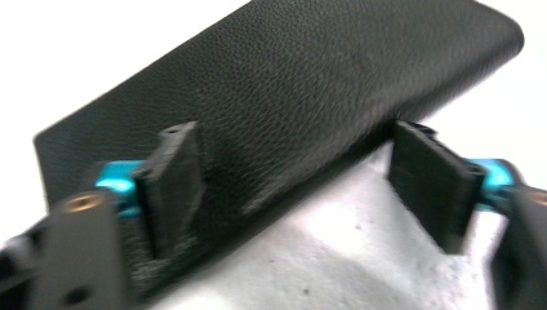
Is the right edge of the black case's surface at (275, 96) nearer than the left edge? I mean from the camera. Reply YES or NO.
YES
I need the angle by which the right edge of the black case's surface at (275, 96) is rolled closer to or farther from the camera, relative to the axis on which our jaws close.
Closer by 13 degrees
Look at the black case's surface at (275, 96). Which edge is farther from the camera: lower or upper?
Upper
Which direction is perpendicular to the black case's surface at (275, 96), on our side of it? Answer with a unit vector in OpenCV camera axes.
x=-0.22, y=-0.41, z=-0.88
